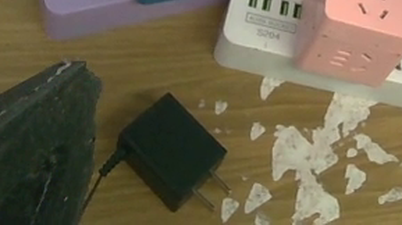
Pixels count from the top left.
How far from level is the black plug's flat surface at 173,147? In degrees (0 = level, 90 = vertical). 1°
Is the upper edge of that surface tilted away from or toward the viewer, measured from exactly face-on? away from the viewer
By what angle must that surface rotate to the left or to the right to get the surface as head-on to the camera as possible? turn it 6° to the left
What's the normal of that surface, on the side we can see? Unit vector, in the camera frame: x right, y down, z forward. x=0.14, y=-0.38, z=-0.91
